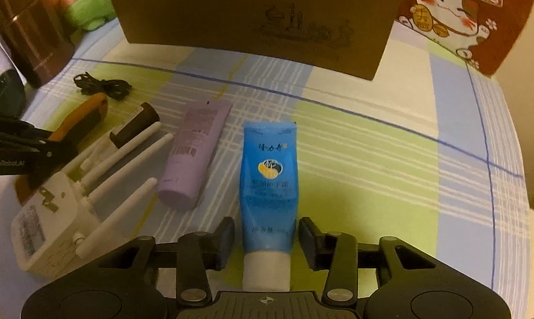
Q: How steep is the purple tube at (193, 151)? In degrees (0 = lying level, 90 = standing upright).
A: 13°.
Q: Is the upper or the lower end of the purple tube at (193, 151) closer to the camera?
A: Lower.
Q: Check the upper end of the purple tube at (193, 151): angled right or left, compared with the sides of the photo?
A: Right.
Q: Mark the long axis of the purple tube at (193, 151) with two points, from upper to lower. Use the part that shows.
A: (215, 95) and (173, 208)
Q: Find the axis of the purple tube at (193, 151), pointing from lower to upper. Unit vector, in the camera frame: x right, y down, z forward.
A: x=0.07, y=-0.73, z=0.68
